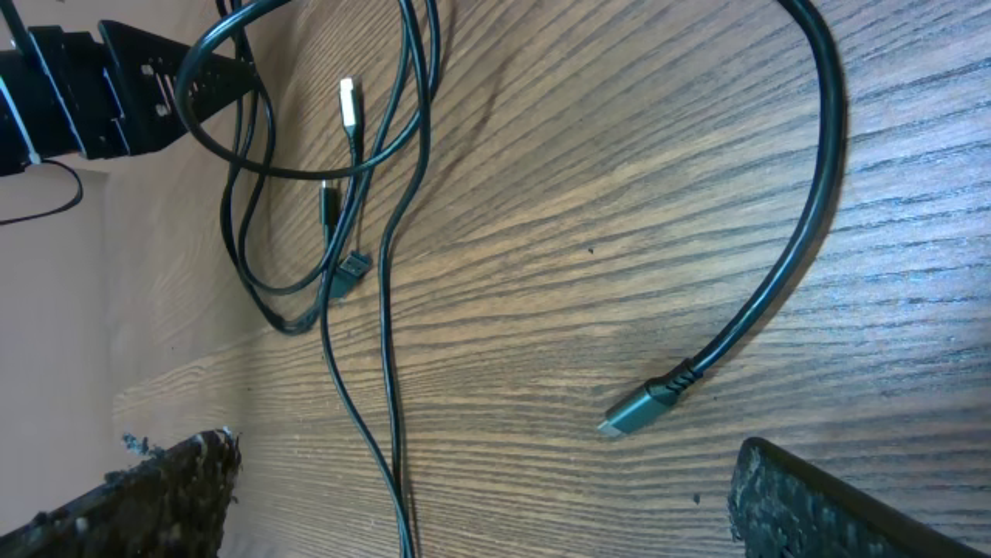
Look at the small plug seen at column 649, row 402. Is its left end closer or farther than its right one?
Farther
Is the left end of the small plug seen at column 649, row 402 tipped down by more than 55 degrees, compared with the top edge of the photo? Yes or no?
No
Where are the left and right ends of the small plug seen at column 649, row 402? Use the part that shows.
column 602, row 435 and column 696, row 367
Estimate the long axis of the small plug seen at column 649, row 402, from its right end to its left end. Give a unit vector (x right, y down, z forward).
(-0.55, 0.64, 0.53)
